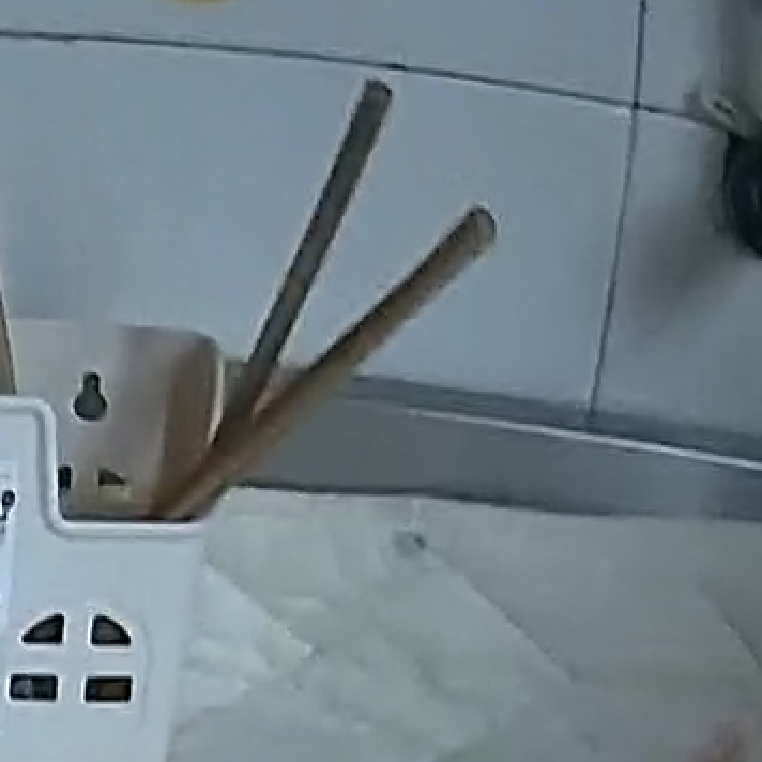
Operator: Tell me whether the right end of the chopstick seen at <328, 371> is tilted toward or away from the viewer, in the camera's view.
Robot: Toward.
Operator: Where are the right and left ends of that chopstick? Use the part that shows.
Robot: <492, 217> and <158, 521>
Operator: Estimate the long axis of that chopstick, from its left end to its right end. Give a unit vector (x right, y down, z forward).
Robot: x=0.67, y=-0.56, z=-0.49
